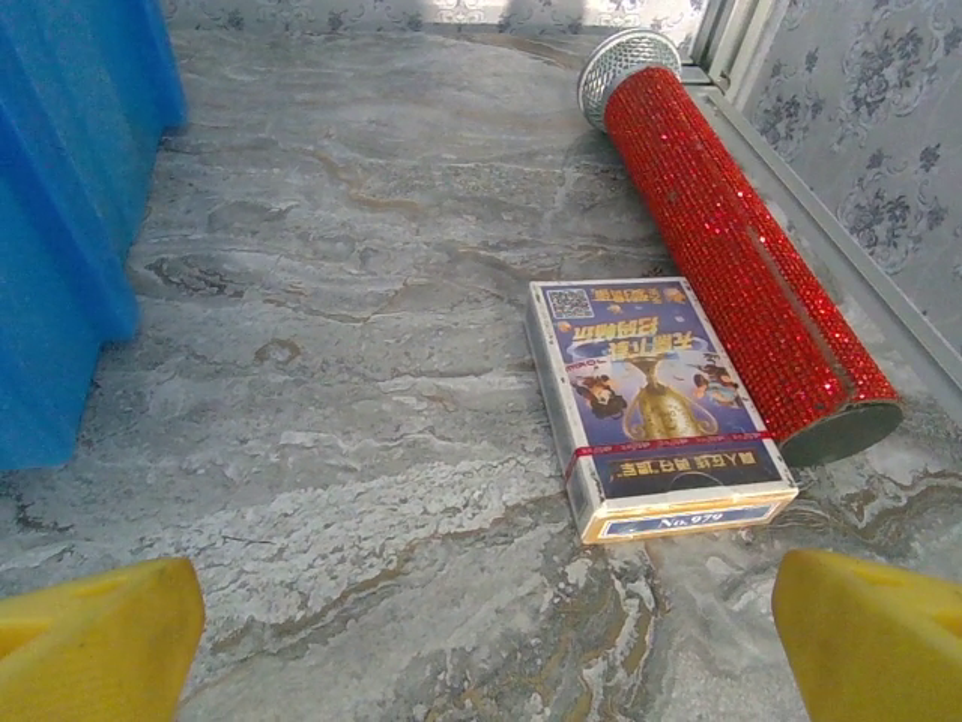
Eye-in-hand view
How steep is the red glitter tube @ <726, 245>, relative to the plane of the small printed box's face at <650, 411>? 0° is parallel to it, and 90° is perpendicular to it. 2°
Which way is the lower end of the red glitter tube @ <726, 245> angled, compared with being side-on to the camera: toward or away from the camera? Toward
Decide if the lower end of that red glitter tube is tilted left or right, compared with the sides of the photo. Right
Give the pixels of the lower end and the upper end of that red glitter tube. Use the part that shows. <850, 454> and <603, 43>
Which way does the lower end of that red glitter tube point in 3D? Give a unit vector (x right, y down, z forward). x=0.15, y=0.79, z=-0.60
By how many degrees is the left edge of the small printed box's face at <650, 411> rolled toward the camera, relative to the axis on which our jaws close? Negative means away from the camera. 6
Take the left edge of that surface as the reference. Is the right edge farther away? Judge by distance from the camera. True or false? True
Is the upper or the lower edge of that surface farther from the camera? Upper
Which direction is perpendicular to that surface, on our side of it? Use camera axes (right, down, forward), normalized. x=0.08, y=-0.64, z=-0.77
